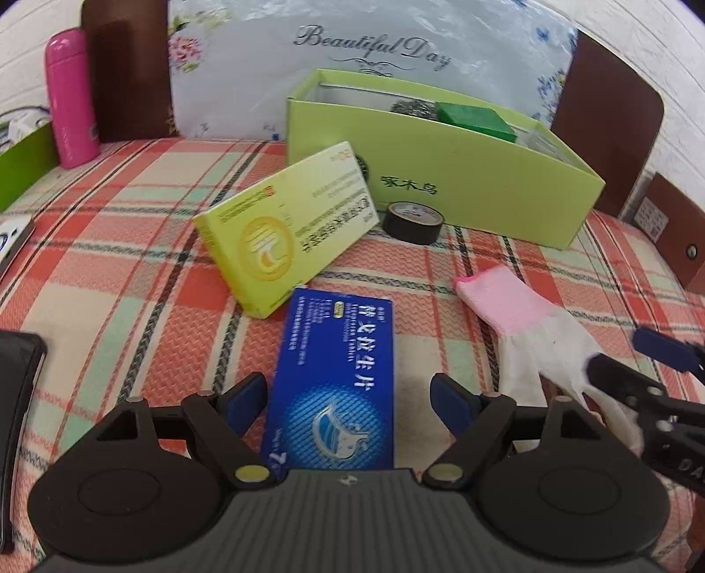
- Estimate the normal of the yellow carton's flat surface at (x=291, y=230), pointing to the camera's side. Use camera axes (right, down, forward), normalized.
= x=0.72, y=0.04, z=-0.69
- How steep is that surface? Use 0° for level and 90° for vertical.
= 54°.
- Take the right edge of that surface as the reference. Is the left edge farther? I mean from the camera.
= No.
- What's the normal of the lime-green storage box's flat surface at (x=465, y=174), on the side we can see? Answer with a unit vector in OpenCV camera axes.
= x=-0.05, y=0.76, z=-0.65
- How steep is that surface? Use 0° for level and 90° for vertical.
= 88°.
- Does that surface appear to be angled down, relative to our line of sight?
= Yes.
